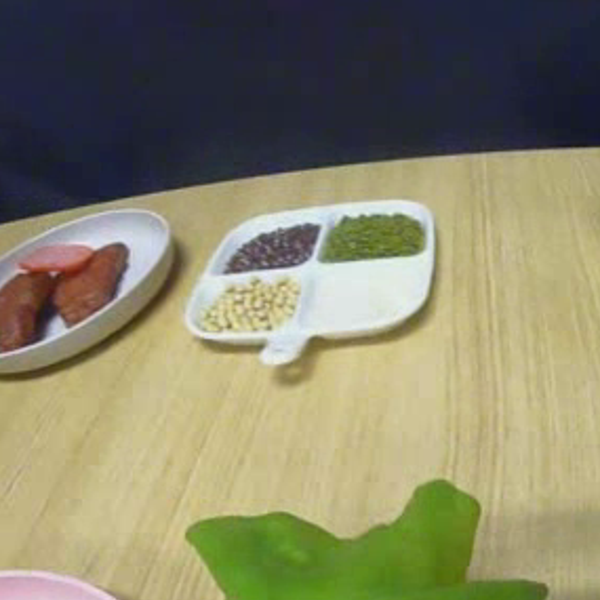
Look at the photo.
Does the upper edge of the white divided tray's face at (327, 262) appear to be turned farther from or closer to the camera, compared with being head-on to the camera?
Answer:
Farther.
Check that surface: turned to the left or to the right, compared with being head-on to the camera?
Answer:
Left.
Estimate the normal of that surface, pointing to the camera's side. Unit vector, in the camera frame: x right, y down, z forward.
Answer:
[-0.26, -0.78, -0.56]
